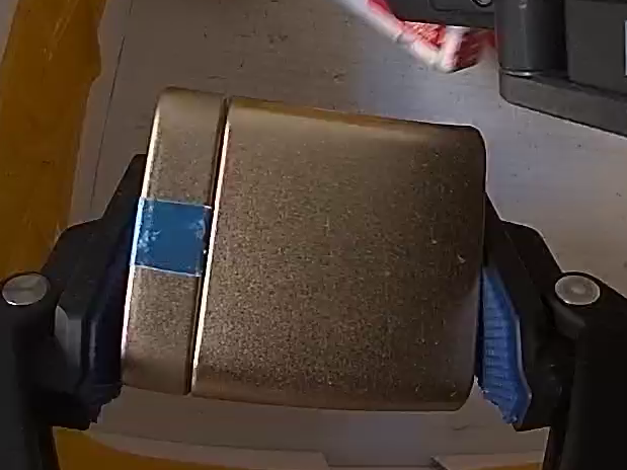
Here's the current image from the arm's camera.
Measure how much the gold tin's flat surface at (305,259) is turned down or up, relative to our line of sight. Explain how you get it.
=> Normal (right, down, forward): [0.16, -0.08, -0.98]
Result: 2 degrees up
